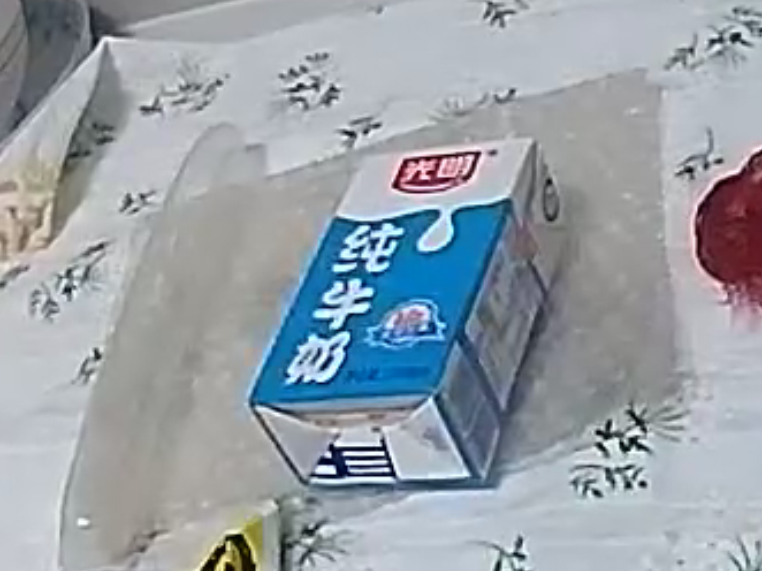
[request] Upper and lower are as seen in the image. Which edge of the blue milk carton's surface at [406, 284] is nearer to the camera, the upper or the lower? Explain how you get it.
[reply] Normal (right, down, forward): (-0.39, -0.71, -0.58)
Result: lower
